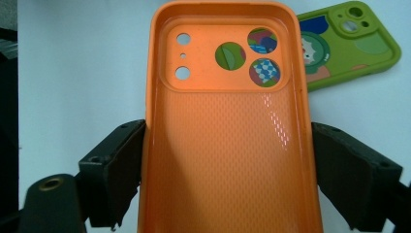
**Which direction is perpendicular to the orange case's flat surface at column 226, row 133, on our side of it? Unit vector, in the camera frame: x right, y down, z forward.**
x=-0.01, y=-0.23, z=-0.97

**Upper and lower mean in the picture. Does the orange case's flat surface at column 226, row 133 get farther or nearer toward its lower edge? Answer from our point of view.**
nearer

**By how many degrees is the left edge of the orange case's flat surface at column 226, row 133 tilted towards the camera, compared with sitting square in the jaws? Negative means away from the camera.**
-1

